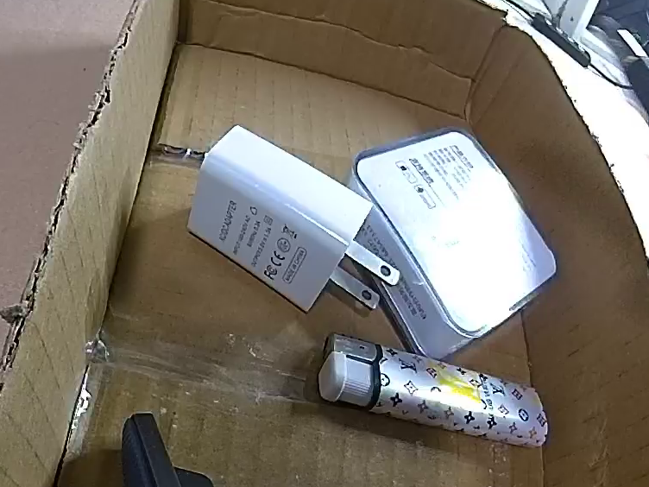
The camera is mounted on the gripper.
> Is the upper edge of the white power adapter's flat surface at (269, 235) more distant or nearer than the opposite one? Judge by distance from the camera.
Nearer.
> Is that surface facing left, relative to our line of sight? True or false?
True.
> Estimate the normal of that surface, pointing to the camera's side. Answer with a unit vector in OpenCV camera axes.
(-0.31, 0.58, -0.75)
